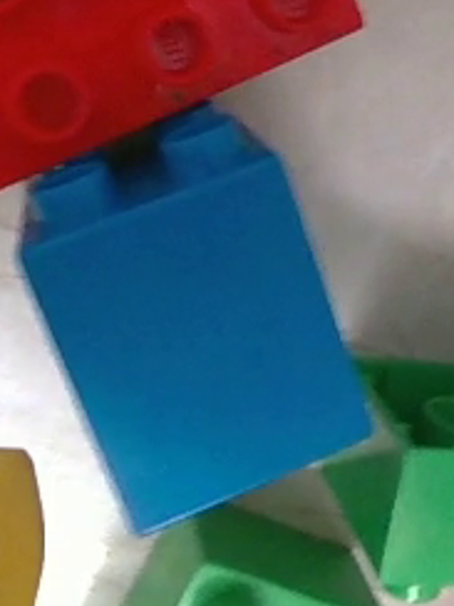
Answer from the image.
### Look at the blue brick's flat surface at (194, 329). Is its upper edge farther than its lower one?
no

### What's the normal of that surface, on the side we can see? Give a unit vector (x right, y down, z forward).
(0.15, 0.31, -0.94)

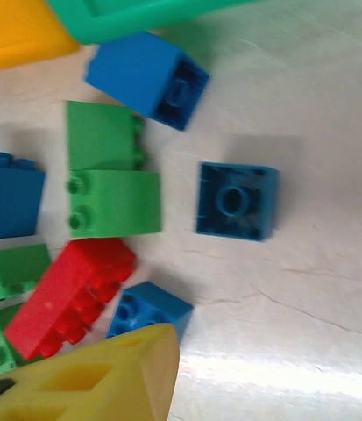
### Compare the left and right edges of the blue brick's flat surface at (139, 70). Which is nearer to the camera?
the right edge

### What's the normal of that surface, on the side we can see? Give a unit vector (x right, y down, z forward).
(-0.47, 0.02, -0.88)

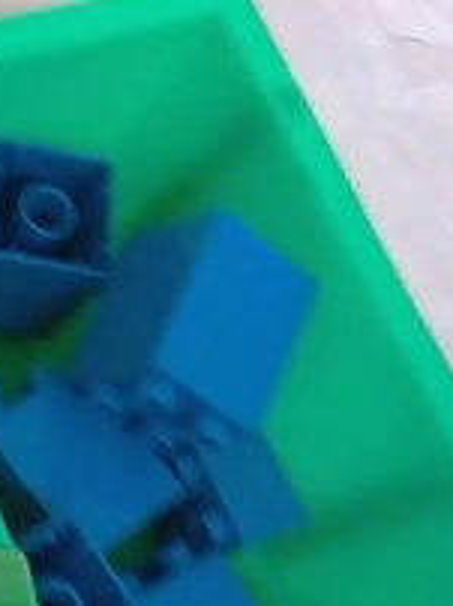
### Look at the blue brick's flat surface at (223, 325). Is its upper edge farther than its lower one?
yes

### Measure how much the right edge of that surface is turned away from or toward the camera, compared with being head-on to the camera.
39 degrees away from the camera

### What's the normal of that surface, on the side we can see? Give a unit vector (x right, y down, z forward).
(0.61, -0.21, -0.76)

